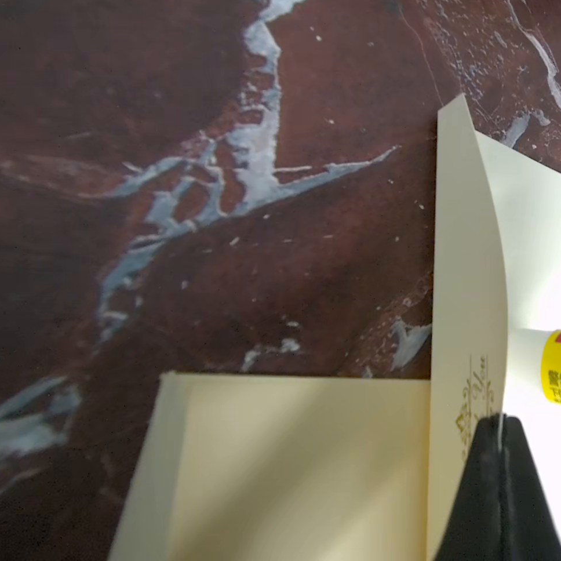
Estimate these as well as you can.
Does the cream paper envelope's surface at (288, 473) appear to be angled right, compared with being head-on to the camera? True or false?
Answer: True.
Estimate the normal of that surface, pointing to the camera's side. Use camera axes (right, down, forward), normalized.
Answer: [0.27, -0.11, -0.96]
